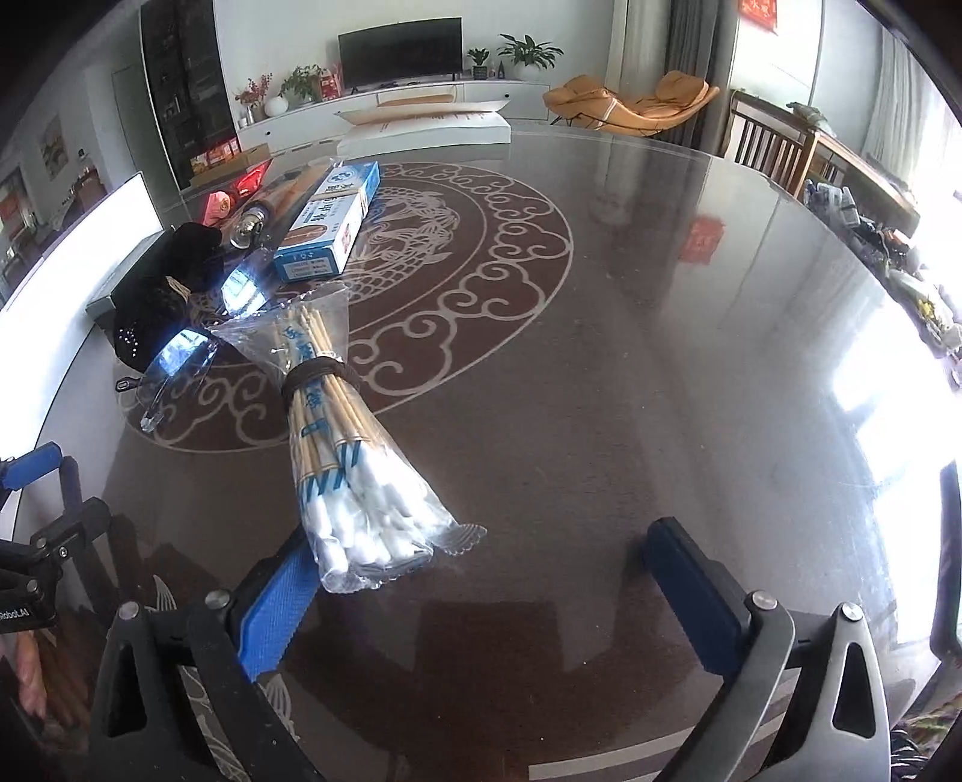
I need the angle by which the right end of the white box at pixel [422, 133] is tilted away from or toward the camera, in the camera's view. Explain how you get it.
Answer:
Ends: right [510, 127]; left [336, 149]
Axis, left to right (right, down, forward): (0.99, -0.15, 0.08)
Result: Away by 1°
